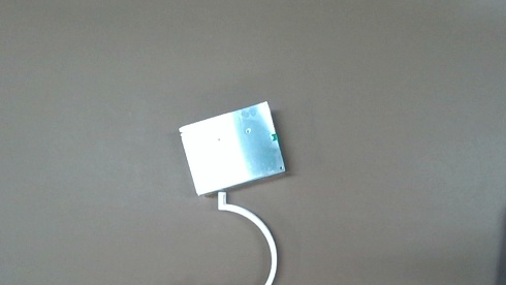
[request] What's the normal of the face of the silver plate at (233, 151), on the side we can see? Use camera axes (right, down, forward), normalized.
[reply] x=-0.10, y=-0.12, z=-0.99
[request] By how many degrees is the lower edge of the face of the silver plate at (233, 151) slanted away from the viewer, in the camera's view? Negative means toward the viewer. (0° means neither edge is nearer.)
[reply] -6
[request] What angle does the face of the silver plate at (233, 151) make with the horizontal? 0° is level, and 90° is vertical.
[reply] 2°
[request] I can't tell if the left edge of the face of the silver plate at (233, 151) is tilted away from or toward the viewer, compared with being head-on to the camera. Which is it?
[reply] away
